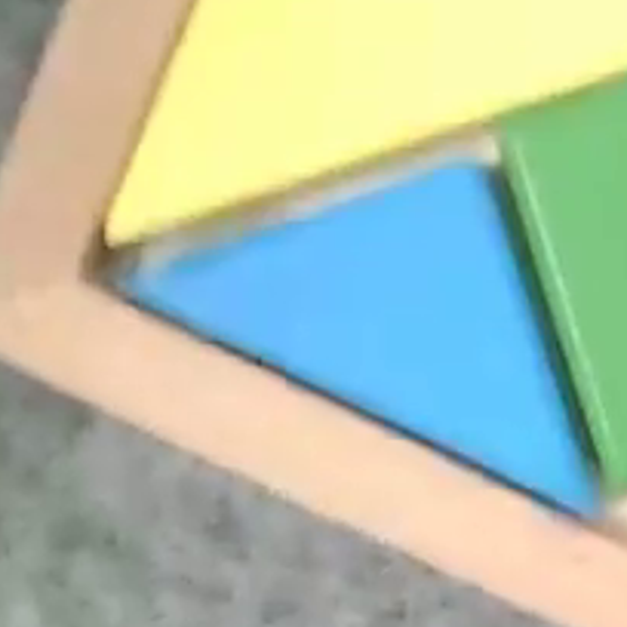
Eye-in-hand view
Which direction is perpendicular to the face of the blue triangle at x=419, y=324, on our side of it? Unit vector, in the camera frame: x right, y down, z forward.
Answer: x=-0.13, y=-0.03, z=-0.99
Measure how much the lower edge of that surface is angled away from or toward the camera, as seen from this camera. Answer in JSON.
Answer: {"direction": "toward", "degrees": 1}
